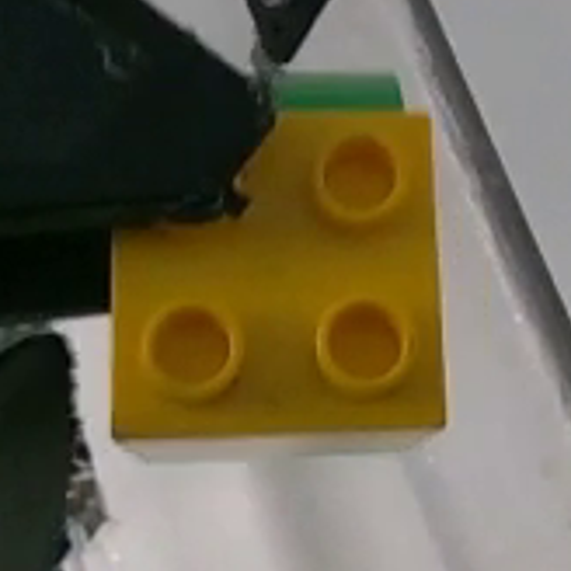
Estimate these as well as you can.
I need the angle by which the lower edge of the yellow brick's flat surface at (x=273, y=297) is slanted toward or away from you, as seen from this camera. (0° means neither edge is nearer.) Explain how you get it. Normal (right, down, forward): [-0.09, -0.11, -0.99]
Result: 6 deg toward me.
